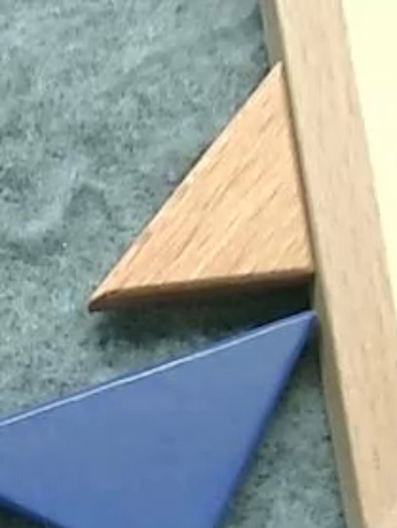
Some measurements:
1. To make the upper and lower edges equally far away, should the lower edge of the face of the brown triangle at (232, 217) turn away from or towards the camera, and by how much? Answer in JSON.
{"turn": "away", "degrees": 22}
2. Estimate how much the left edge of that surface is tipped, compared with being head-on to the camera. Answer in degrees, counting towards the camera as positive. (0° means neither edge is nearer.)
12
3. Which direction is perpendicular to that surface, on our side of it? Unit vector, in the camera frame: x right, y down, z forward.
[0.17, -0.32, -0.93]
